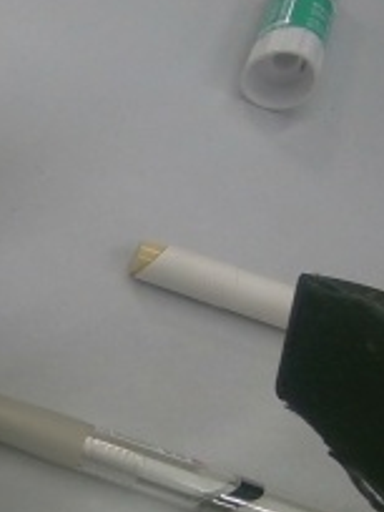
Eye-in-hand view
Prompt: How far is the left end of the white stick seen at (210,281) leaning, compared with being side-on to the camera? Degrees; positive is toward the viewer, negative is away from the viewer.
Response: 16

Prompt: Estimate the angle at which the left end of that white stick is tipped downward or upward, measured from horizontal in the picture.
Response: 19 degrees upward

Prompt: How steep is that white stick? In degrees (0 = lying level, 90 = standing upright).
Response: 1 degree

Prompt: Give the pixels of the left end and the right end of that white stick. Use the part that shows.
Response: (135,256) and (292,309)

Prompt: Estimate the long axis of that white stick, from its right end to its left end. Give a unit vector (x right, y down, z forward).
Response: x=-0.91, y=-0.33, z=-0.24

